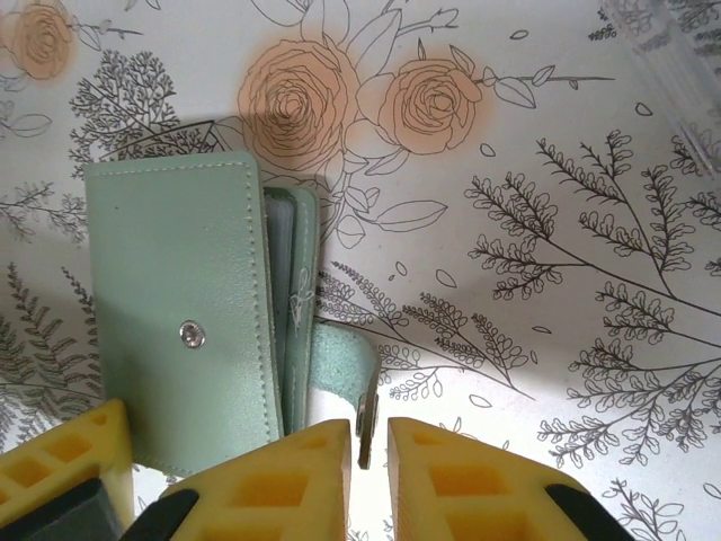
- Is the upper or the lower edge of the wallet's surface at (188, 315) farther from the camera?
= Lower
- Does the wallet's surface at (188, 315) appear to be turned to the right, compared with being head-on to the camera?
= No
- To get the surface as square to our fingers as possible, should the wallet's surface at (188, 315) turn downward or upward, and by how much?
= Turn it 15 deg down
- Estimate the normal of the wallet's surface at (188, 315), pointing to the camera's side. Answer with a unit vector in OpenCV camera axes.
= x=-0.39, y=0.17, z=-0.91
